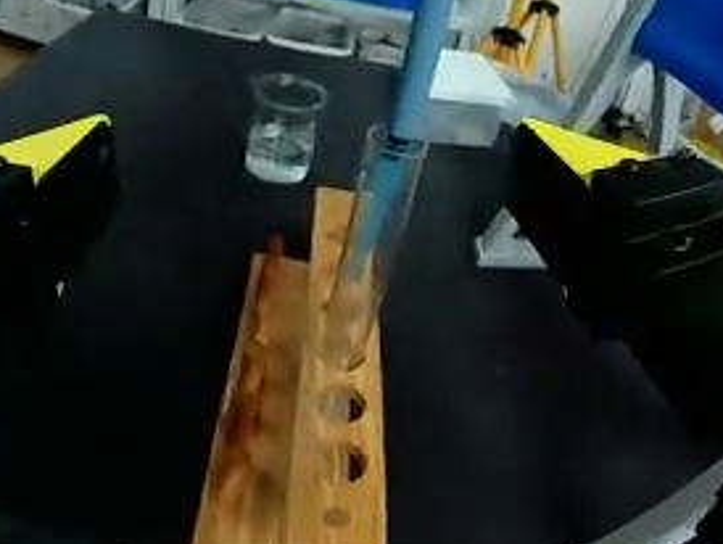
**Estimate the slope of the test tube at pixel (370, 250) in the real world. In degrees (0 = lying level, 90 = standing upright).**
88°

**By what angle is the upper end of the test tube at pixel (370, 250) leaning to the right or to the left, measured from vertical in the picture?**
to the right by 15°

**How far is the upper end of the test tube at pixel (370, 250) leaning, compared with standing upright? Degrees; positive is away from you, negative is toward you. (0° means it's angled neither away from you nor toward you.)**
0

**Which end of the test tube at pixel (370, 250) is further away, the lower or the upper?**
the lower end

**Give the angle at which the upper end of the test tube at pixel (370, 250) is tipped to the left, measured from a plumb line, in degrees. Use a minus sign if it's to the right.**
2

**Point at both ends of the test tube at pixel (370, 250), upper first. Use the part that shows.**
(400, 131) and (335, 366)

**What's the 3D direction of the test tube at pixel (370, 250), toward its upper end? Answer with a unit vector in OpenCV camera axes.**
x=0.18, y=-0.72, z=-0.67

